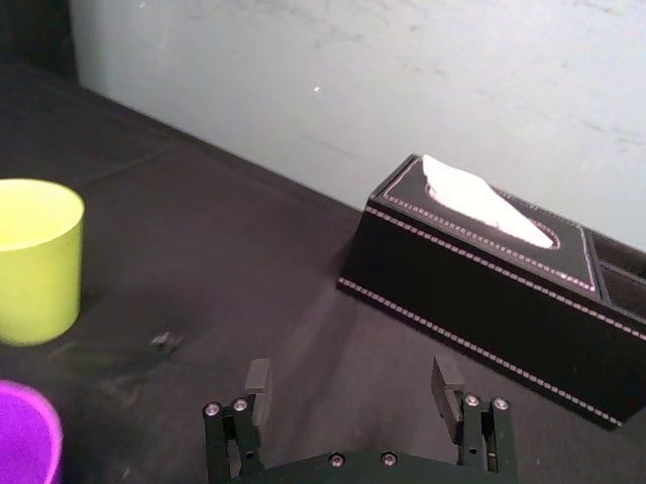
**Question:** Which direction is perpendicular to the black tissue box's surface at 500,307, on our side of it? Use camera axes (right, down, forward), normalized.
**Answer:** [-0.44, 0.45, -0.78]

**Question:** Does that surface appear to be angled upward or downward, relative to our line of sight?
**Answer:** downward

